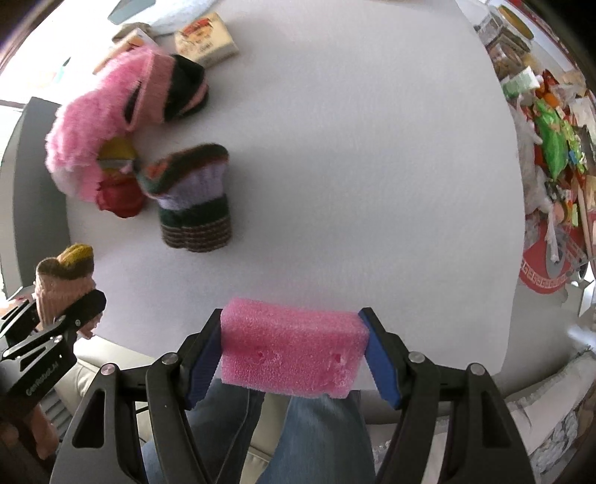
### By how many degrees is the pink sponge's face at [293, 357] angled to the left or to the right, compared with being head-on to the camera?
left by 2°

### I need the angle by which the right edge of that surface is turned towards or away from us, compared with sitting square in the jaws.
towards by 2°

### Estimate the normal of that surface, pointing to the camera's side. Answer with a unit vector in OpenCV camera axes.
x=-0.01, y=0.07, z=-1.00

